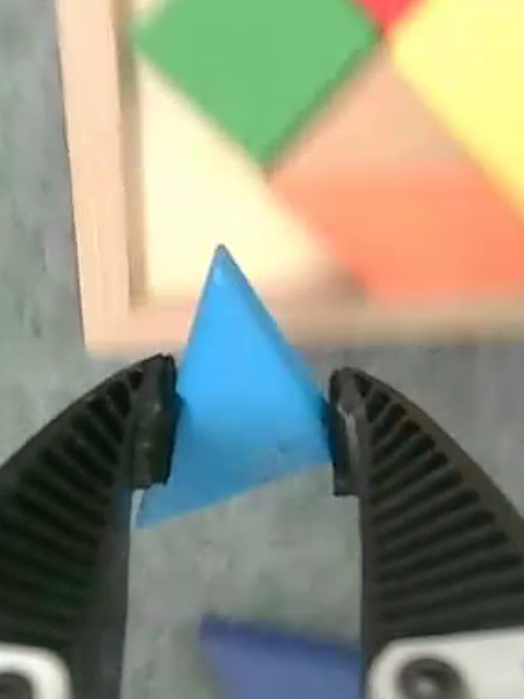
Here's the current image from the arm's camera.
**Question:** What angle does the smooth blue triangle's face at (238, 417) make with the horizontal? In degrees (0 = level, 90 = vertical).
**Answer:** 21 deg

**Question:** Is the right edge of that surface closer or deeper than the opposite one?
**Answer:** closer

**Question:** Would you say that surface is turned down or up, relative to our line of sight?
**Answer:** down

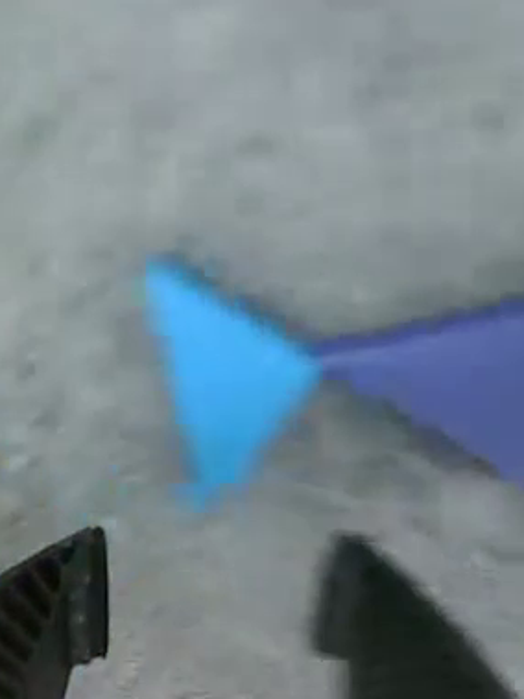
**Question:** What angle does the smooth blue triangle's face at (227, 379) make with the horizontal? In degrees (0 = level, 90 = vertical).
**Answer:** 6 deg

